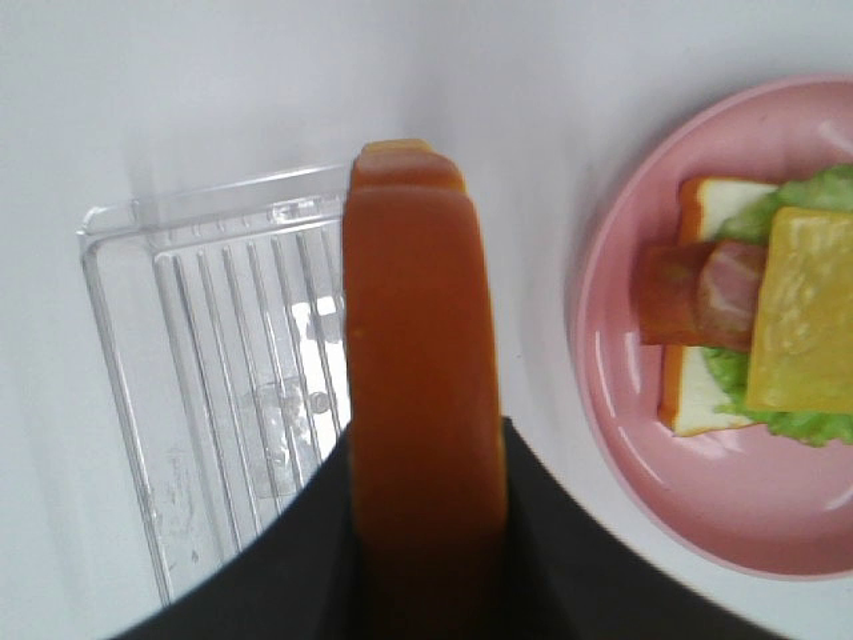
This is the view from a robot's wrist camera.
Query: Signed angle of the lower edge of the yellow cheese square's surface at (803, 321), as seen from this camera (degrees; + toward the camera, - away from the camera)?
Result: -11
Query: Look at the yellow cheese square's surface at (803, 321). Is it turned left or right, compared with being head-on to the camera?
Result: Right.
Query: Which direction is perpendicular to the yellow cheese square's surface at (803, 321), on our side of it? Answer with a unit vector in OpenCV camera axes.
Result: x=0.14, y=0.16, z=-0.98
